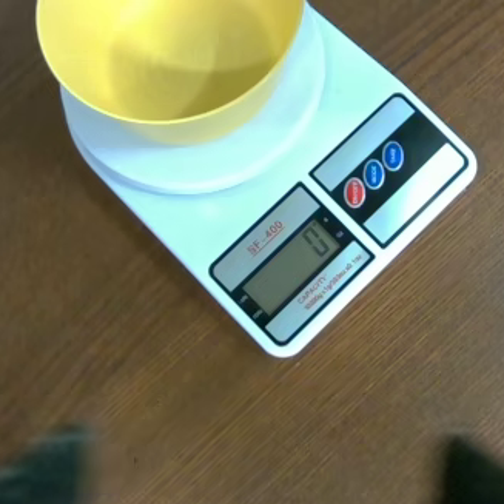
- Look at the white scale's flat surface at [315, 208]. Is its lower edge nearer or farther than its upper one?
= Nearer.
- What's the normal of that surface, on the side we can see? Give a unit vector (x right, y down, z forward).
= [-0.04, -0.18, -0.98]
